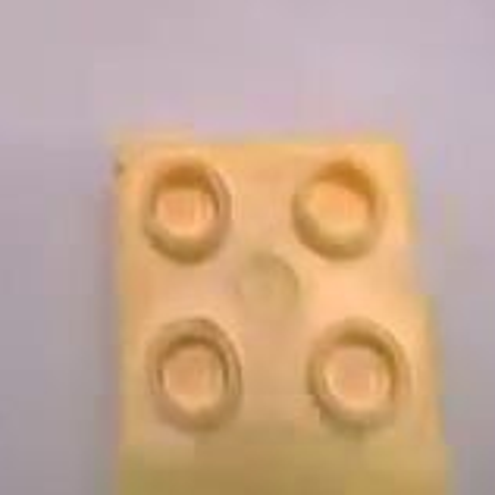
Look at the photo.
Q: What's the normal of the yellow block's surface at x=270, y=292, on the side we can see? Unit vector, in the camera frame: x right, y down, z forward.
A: (0.01, -0.22, -0.98)
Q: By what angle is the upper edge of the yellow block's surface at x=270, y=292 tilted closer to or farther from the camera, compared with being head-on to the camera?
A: 11 deg farther
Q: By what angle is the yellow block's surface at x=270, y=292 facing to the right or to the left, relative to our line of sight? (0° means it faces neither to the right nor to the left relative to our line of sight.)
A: 1 deg right
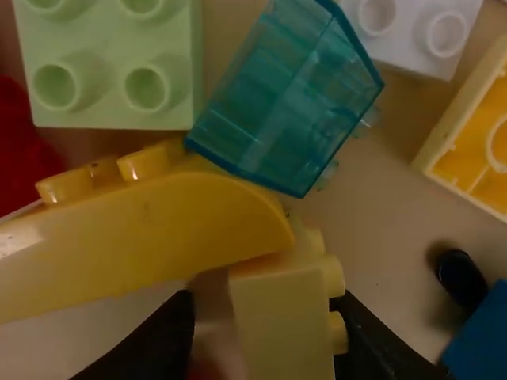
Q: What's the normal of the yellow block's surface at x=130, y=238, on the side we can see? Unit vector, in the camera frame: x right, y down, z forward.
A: (0.03, 0.25, -0.97)
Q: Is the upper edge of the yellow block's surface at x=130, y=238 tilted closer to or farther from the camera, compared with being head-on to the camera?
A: Closer
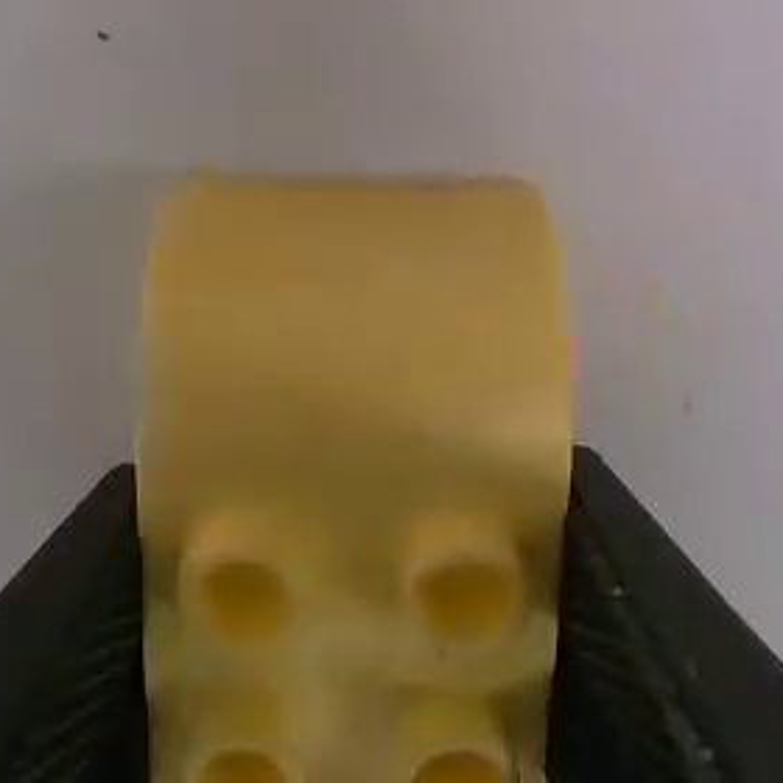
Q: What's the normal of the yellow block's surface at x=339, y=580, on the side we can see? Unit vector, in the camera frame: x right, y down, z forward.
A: (0.06, 0.36, -0.93)
